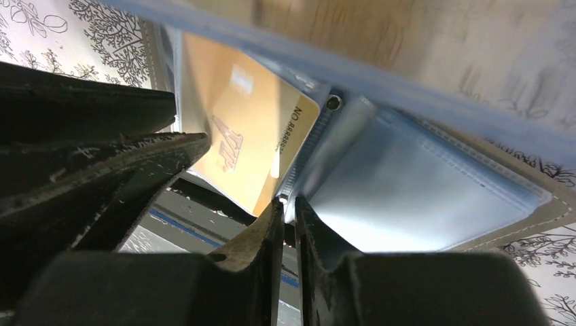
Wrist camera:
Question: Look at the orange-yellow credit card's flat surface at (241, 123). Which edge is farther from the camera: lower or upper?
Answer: lower

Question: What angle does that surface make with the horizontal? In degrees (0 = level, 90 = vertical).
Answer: 7°

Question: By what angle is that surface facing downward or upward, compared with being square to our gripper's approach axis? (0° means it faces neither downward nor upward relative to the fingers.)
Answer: up by 10°

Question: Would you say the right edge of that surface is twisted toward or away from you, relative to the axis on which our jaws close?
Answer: toward

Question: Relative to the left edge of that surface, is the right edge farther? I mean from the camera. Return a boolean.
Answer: false

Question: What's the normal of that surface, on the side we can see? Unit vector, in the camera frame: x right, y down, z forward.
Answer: x=-0.48, y=0.57, z=-0.67

